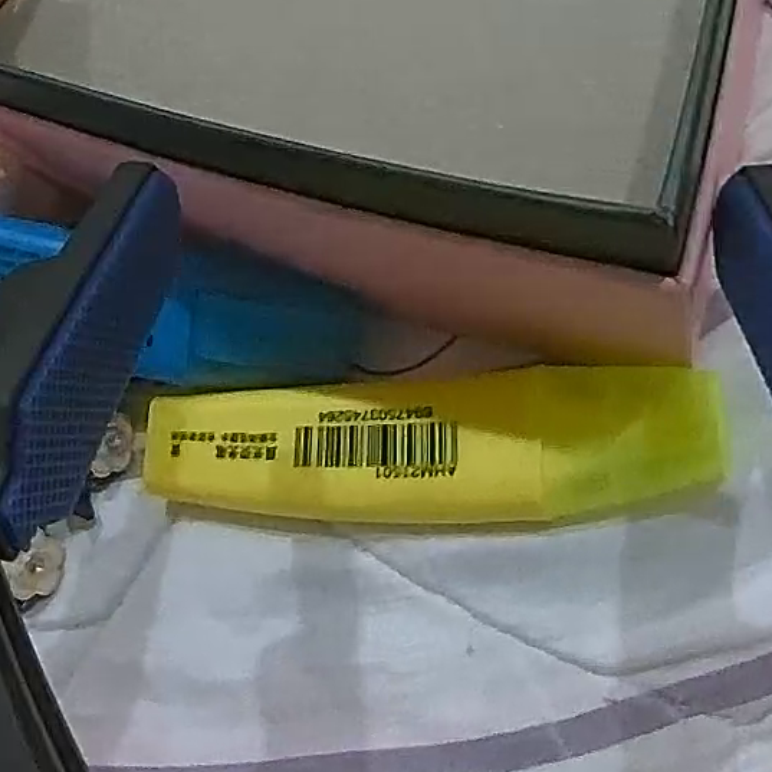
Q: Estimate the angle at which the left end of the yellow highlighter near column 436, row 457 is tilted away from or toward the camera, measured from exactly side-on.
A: away from the camera by 17 deg
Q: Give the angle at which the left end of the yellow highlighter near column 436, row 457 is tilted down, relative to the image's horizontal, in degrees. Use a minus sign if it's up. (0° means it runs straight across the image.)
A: 3
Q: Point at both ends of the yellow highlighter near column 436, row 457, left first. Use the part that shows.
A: column 141, row 455 and column 729, row 422
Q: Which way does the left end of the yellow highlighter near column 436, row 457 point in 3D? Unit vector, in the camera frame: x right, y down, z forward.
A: [-0.95, 0.07, 0.31]
